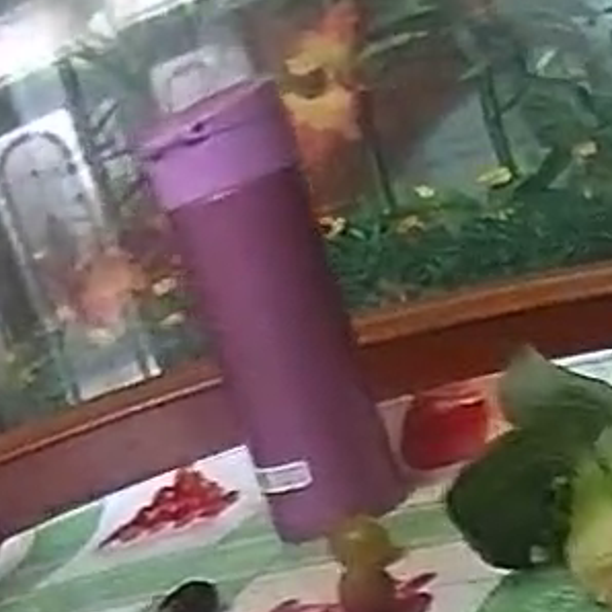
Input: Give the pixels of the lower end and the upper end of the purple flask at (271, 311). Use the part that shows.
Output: (346, 530) and (199, 97)
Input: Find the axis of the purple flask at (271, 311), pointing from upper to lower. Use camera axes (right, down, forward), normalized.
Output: x=0.32, y=0.94, z=0.08
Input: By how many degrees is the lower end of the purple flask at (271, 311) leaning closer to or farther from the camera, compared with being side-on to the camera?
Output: Farther by 4°
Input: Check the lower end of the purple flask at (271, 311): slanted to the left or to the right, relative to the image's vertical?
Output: Right
